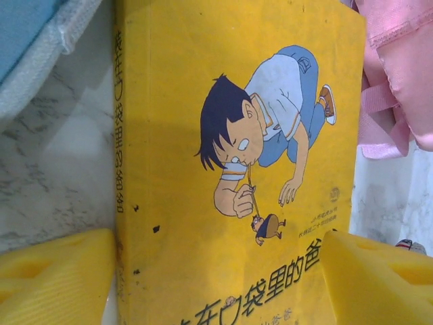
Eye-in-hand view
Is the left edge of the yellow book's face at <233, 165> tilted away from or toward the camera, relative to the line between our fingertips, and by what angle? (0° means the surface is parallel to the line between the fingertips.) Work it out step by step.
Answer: Normal (right, down, forward): [0.60, 0.13, -0.79]
Line between the fingertips: [1.00, 0.01, -0.01]
Result: Toward by 38 deg.
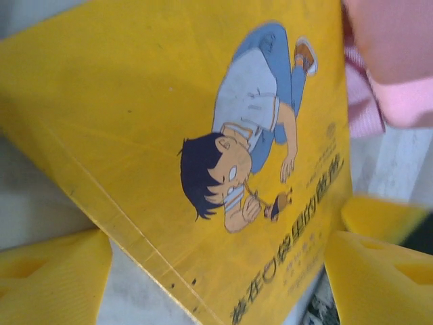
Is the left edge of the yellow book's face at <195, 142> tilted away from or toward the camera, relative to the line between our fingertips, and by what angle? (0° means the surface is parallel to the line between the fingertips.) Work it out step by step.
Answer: Normal (right, down, forward): [0.64, 0.25, -0.73]
Line between the fingertips: [1.00, 0.01, -0.01]
Result: Toward by 40 deg.
